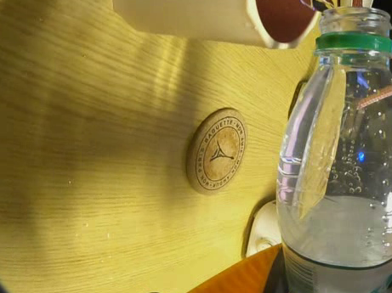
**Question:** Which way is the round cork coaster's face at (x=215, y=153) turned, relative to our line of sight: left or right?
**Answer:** Right

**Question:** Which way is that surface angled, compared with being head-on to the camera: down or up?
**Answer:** Down

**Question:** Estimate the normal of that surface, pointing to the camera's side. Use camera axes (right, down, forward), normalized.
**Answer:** x=0.74, y=0.22, z=-0.64

